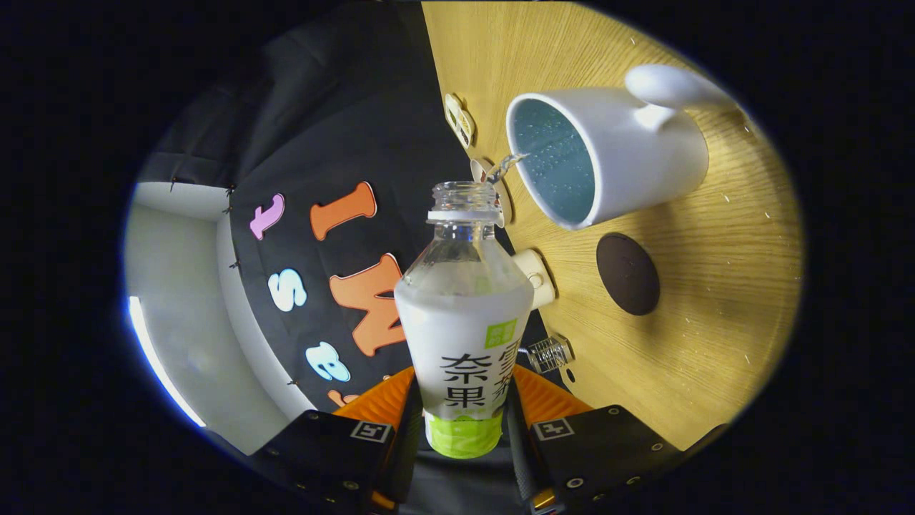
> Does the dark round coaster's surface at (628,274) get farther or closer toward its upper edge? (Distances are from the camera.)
Closer.
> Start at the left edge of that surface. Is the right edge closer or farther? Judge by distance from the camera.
Closer.
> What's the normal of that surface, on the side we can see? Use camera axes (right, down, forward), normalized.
[-0.93, 0.36, -0.03]
